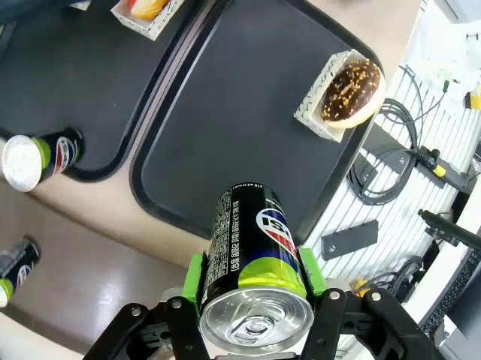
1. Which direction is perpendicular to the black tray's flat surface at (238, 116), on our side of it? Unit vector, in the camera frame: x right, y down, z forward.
[0.18, 0.27, -0.95]
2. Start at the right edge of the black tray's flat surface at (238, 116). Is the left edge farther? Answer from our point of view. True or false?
False
